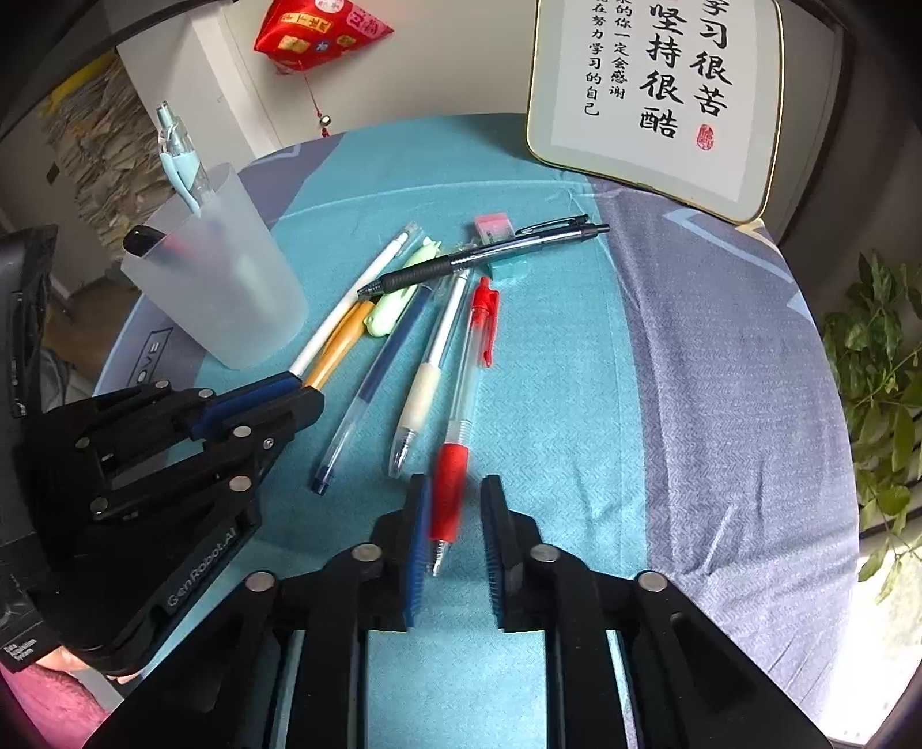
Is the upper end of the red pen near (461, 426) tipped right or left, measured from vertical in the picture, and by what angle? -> 11° right
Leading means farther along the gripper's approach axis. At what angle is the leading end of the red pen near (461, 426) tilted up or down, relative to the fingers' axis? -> 48° up
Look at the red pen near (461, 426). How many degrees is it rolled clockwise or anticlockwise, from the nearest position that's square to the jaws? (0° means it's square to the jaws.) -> 14° clockwise
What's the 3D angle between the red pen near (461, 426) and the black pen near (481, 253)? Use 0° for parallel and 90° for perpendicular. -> 60°
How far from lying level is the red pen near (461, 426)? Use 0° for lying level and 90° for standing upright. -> 2°
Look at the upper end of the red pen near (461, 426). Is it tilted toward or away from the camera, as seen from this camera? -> Away
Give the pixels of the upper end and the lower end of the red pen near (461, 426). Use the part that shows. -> (490, 277) and (431, 574)
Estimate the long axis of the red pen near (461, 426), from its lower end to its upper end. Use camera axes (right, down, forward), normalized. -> (0.18, -0.85, 0.50)
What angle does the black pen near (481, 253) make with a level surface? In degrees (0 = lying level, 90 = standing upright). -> 1°
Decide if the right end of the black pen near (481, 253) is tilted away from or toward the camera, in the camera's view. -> Away
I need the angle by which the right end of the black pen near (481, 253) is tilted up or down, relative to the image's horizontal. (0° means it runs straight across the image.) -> 16° up
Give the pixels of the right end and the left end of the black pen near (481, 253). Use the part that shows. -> (608, 222) and (358, 295)
